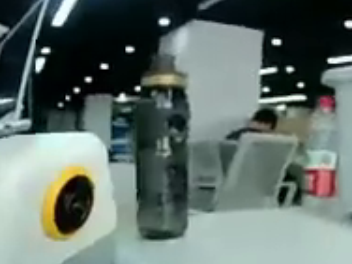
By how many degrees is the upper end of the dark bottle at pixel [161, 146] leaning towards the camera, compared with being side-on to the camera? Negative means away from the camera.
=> -3
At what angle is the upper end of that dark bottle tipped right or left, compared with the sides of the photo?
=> Right by 1 deg.
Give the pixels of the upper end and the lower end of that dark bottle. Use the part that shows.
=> [165, 55] and [162, 238]
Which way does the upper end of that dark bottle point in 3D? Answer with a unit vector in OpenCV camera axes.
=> [0.00, -1.00, 0.08]
